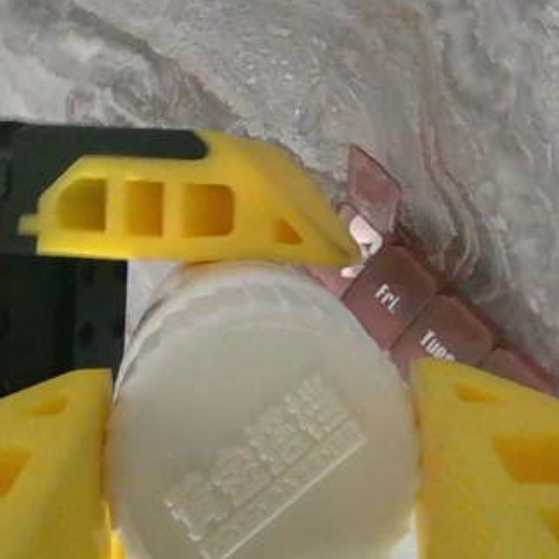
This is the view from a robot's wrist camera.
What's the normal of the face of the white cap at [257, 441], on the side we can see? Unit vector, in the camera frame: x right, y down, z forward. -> (0.05, 0.02, -1.00)
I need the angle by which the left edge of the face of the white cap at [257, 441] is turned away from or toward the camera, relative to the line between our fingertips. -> 1° toward the camera.
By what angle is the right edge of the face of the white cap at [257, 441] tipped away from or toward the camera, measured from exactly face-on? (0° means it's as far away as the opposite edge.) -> 1° away from the camera.
